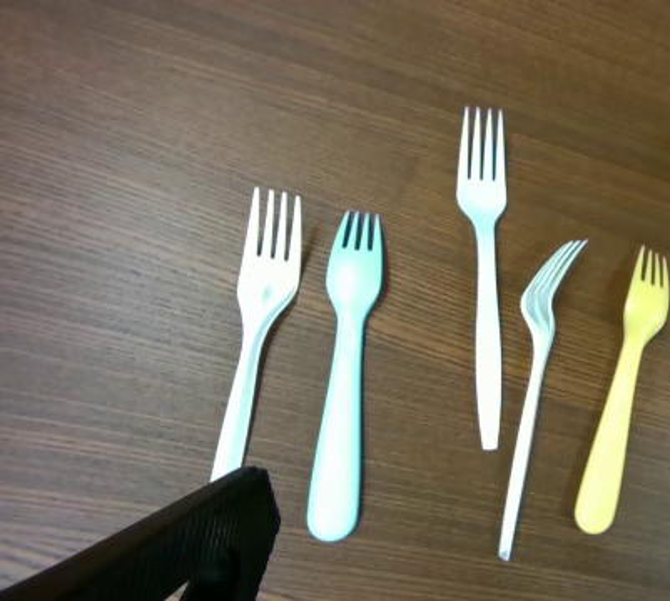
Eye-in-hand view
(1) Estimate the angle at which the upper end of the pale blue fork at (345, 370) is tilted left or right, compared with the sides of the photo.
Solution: 5 deg right.
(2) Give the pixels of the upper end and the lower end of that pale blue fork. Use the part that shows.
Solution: (359, 212) and (332, 540)
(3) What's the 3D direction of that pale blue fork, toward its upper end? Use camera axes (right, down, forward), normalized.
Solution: [0.08, -0.99, 0.13]
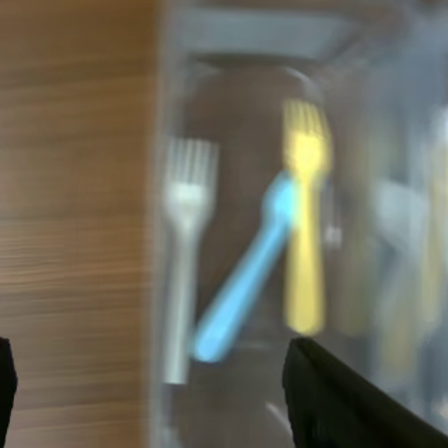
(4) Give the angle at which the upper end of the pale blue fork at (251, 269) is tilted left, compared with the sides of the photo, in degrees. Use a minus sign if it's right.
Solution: -28
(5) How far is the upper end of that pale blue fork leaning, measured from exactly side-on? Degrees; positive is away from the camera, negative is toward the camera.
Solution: 0
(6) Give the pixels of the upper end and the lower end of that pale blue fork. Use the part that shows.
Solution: (299, 178) and (203, 362)
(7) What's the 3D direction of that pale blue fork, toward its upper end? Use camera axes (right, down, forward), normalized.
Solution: [0.46, -0.88, 0.07]
